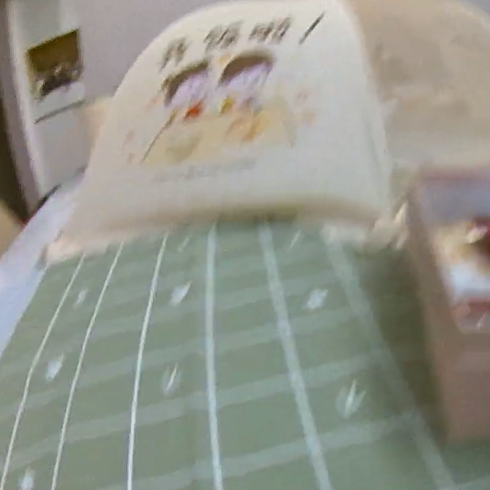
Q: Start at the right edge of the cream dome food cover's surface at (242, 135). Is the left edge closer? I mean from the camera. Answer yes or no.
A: no
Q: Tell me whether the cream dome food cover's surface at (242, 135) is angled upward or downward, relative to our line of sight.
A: up
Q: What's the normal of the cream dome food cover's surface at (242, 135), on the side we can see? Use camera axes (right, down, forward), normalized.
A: (-0.44, -0.13, -0.89)
